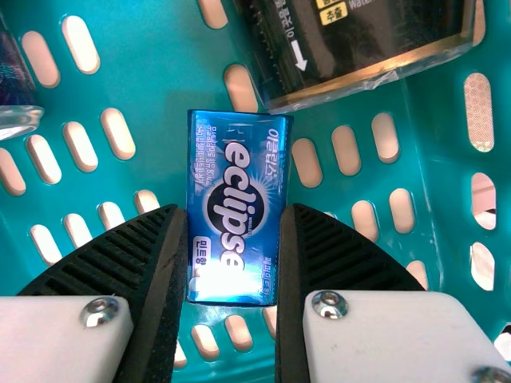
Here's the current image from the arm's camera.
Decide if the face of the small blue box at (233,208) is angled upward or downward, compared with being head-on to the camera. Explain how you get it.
Normal (right, down, forward): x=0.00, y=0.16, z=-0.99
Result: down
